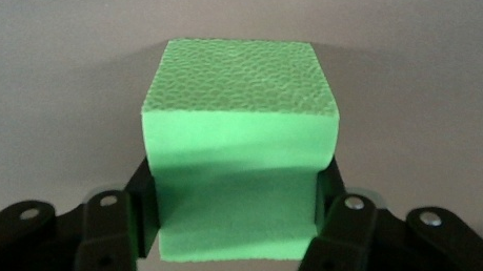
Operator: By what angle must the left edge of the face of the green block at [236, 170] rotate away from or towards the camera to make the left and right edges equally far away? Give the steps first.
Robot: Normal (right, down, forward): [0.02, 0.57, -0.82]
Result: turn it away from the camera by 1°
